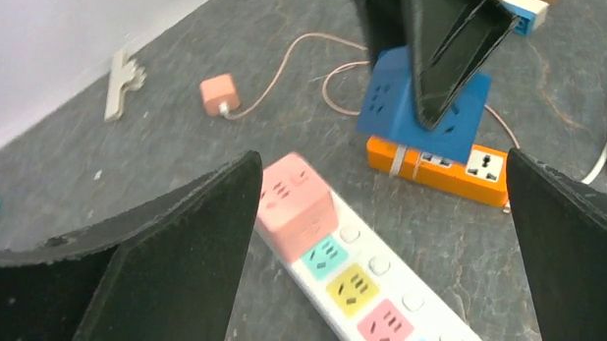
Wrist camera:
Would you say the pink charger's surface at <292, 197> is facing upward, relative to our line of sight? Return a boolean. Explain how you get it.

Normal (right, down, forward): (-0.20, -0.60, -0.78)
Result: True

